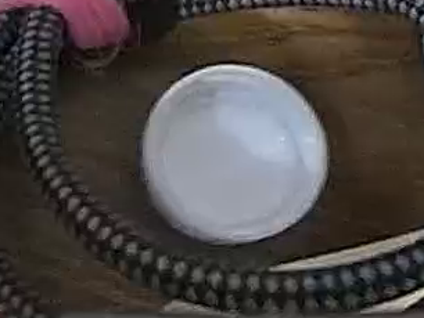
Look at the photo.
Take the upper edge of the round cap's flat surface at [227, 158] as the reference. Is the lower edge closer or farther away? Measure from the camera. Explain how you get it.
Normal (right, down, forward): [0.17, -0.17, -0.97]
Result: Closer
